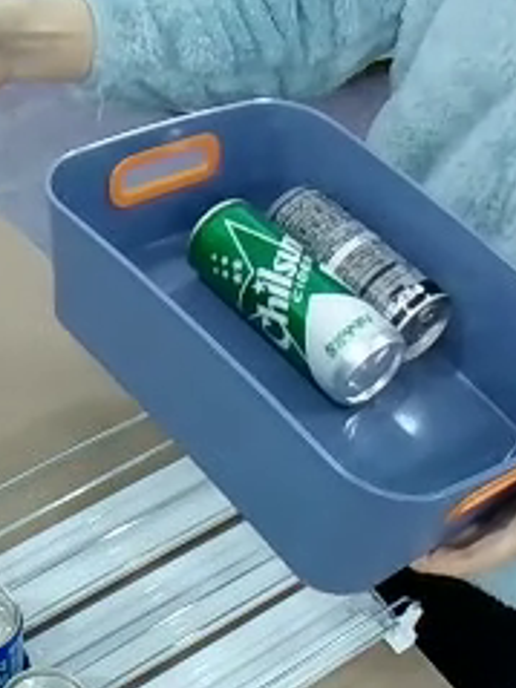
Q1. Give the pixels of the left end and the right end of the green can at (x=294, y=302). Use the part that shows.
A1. (x=201, y=220) and (x=385, y=386)

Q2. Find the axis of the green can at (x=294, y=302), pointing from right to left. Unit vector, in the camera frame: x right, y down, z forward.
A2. (-0.63, -0.61, 0.47)

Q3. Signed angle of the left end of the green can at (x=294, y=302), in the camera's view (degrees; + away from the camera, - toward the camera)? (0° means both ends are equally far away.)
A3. 29

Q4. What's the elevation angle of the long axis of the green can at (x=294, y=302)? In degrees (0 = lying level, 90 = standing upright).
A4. 1 deg

